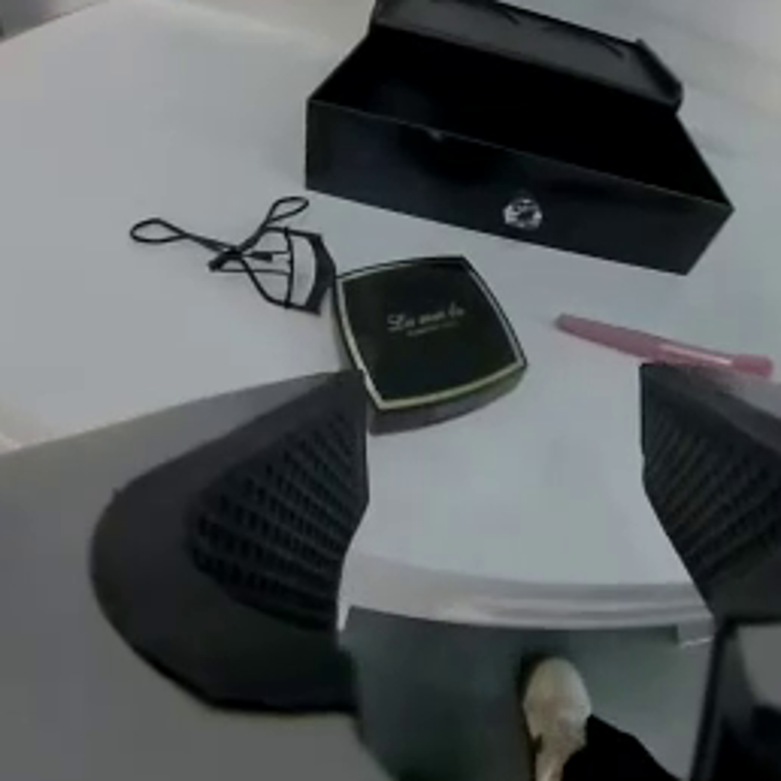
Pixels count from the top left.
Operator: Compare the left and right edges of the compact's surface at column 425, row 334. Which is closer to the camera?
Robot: The left edge
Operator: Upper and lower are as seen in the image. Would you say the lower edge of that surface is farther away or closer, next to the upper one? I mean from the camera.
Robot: Closer
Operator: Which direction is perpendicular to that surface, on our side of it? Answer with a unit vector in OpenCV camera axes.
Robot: (0.10, -0.45, -0.89)
